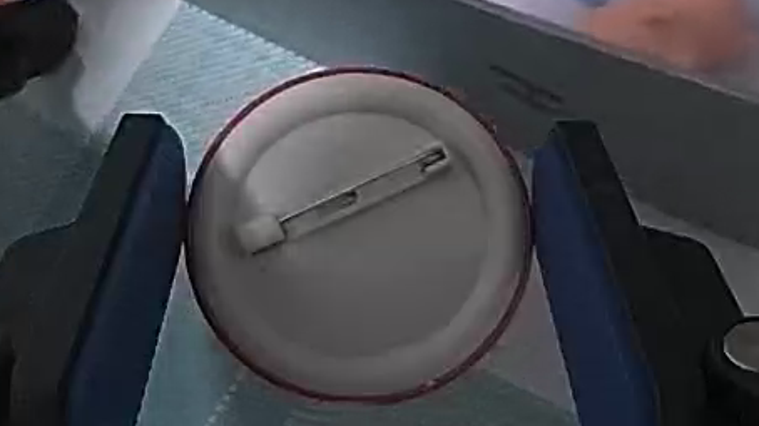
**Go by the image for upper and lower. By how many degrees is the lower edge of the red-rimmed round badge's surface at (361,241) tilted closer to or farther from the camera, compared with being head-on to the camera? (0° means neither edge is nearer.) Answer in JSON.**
{"direction": "closer", "degrees": 7}

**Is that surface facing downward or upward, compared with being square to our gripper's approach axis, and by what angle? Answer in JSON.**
{"direction": "up", "degrees": 42}

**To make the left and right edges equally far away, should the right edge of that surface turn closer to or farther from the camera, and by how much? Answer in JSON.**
{"turn": "closer", "degrees": 3}

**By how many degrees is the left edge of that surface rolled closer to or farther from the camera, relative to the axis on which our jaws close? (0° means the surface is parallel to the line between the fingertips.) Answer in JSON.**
{"direction": "closer", "degrees": 3}

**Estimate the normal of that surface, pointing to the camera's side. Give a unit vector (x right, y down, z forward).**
[0.07, -0.16, -0.99]

